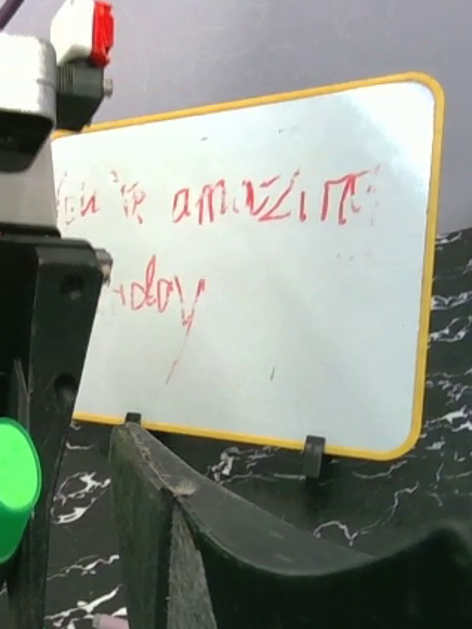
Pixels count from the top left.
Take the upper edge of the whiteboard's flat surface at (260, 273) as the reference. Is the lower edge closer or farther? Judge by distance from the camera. closer
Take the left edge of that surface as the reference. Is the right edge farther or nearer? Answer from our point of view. nearer
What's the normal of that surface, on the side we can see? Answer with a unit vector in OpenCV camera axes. (-0.31, -0.10, -0.94)
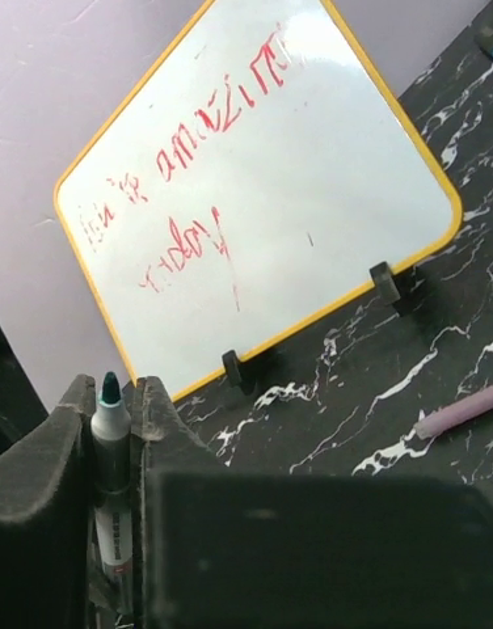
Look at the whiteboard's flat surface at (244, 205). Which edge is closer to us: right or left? the right edge
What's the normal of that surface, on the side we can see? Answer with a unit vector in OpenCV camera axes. (-0.54, 0.13, -0.83)
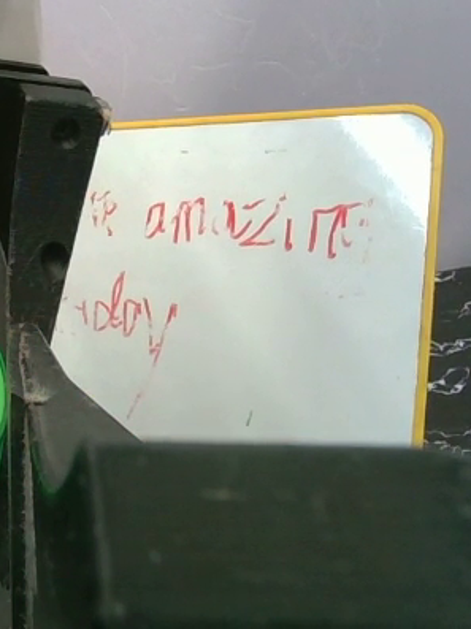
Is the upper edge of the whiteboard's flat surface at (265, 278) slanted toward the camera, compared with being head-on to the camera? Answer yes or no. no
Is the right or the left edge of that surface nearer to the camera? the right edge
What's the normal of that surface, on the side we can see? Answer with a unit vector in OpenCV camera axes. (-0.27, -0.10, -0.96)
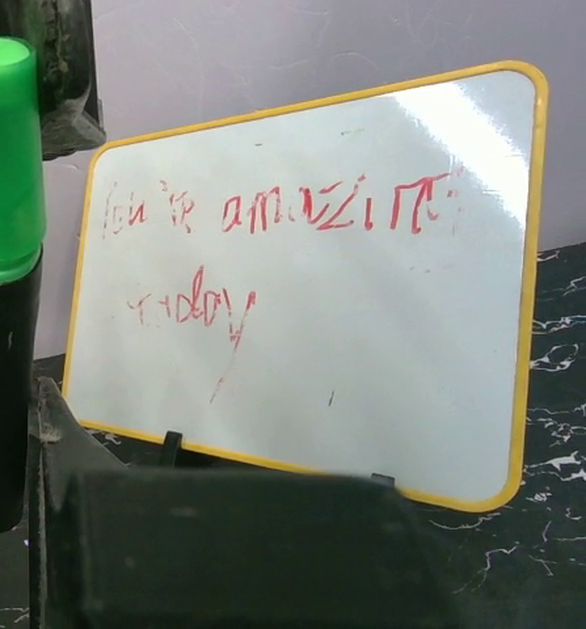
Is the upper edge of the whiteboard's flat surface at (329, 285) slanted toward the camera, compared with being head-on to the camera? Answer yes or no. no
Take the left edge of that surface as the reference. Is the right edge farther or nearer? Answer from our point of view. nearer
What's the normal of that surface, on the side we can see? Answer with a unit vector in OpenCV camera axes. (-0.32, -0.13, -0.94)
